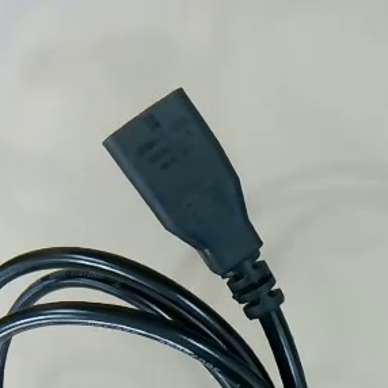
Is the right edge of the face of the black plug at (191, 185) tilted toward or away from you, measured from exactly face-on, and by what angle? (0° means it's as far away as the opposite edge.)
away by 4°
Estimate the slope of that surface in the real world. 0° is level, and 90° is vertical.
21°
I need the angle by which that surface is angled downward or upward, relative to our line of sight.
down by 2°
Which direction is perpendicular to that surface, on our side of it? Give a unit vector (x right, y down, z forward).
x=0.08, y=0.06, z=-0.99
